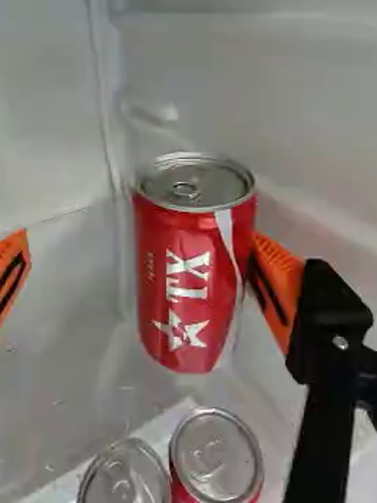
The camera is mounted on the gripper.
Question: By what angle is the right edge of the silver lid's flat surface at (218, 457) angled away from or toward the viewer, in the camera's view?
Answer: 7° away

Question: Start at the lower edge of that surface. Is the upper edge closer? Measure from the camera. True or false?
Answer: false

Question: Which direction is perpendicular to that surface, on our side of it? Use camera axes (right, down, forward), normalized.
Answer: x=0.04, y=-0.74, z=-0.67

